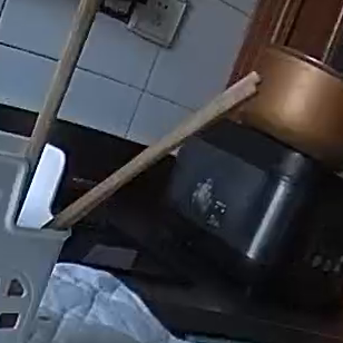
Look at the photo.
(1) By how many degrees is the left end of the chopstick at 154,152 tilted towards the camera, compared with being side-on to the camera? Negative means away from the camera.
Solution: -10
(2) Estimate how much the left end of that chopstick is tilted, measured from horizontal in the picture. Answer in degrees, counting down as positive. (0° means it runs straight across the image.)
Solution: 36
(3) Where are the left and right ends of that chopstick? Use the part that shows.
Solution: 50,232 and 261,78
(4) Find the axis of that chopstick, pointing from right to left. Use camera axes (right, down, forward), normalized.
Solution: [-0.79, 0.59, 0.17]
